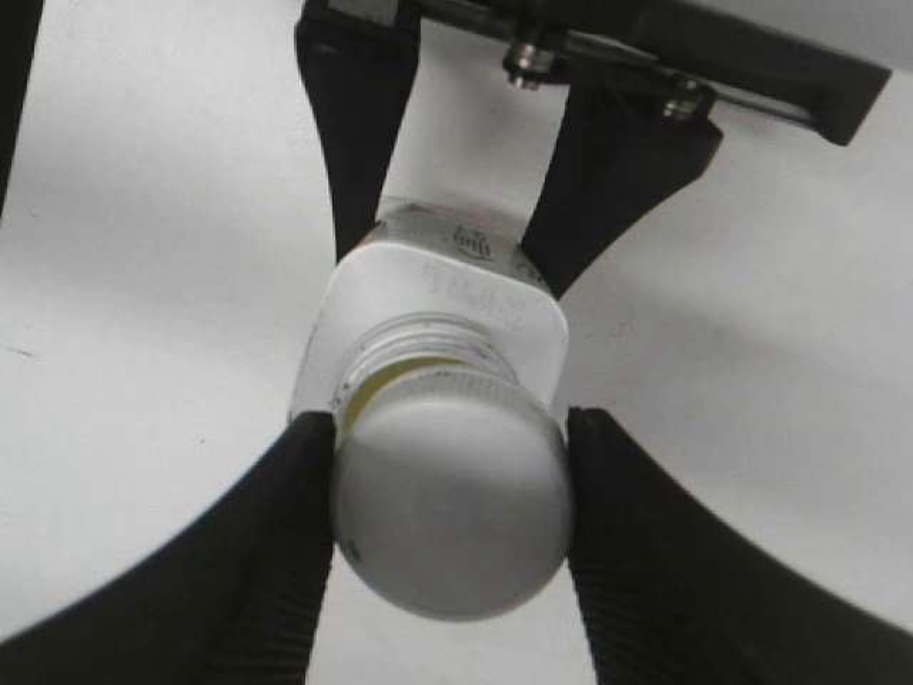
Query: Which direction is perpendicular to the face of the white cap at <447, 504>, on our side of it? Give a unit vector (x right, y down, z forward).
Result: [-0.01, 0.15, -0.99]
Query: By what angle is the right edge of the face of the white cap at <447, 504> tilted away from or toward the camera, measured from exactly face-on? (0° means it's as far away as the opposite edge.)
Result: 2° toward the camera
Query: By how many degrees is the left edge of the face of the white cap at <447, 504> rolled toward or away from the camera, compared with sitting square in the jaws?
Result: 2° away from the camera
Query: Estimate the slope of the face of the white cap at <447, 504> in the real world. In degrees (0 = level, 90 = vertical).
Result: 7°
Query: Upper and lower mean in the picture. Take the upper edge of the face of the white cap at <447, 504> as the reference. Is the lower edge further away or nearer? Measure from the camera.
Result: further away
